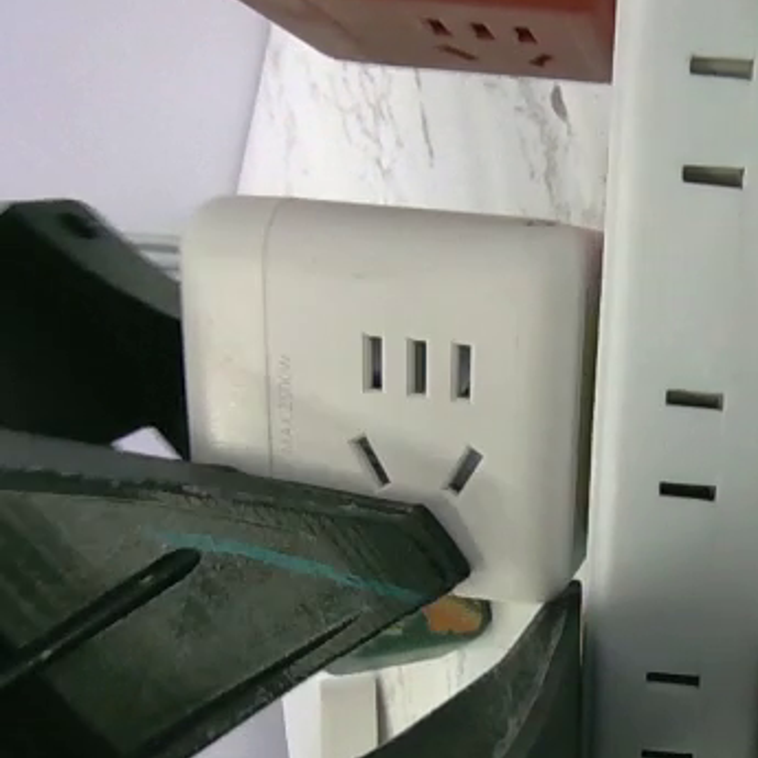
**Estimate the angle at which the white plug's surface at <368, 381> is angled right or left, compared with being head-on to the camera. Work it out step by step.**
Normal (right, down, forward): [-0.38, 0.12, -0.92]
Result: 23° left.

